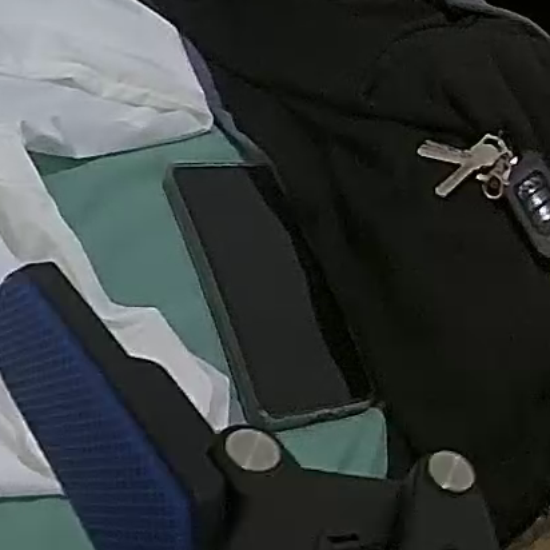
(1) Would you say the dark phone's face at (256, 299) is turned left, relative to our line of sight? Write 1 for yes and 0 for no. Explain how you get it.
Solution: Normal (right, down, forward): [0.45, -0.62, -0.65]
Result: 0
